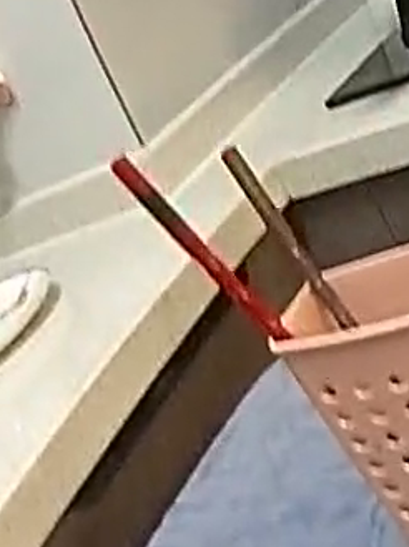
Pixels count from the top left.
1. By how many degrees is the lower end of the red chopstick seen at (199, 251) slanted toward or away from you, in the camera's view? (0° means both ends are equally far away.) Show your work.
Ends: lower (287, 340); upper (114, 159)
Axis, upper to lower (right, down, forward): (0.71, 0.69, 0.14)
Result: away by 7 degrees
